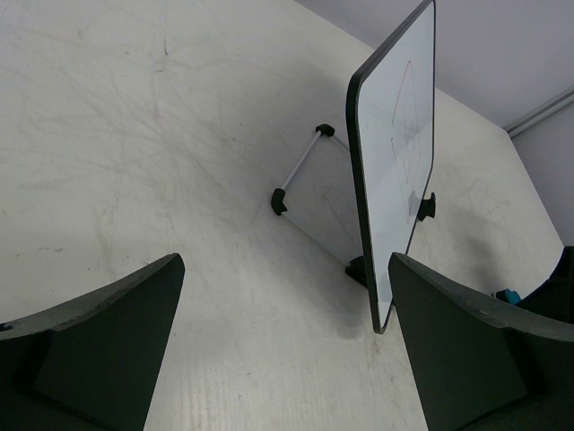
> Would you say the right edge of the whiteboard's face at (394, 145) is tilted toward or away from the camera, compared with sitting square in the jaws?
Away from the camera
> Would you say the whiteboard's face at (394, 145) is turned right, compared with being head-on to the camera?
Yes
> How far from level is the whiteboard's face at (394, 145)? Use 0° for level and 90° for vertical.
40 degrees
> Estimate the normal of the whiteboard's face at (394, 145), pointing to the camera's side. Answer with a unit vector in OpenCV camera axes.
x=0.88, y=0.10, z=-0.47
